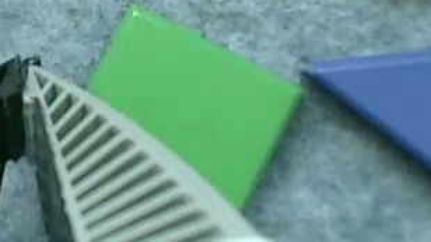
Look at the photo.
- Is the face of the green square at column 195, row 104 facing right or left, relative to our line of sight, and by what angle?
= Right by 1 degree.
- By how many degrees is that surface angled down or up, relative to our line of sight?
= Down by 7 degrees.
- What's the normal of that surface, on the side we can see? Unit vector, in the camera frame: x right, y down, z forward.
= x=0.05, y=0.14, z=-0.99
